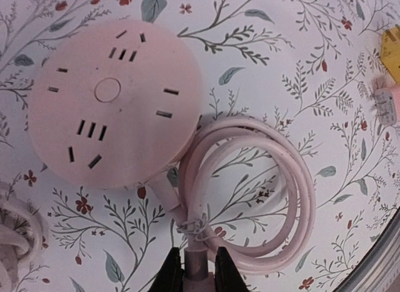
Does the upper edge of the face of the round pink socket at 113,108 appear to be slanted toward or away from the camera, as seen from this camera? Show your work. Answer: Normal (right, down, forward): x=0.17, y=-0.18, z=-0.97
Result: away from the camera
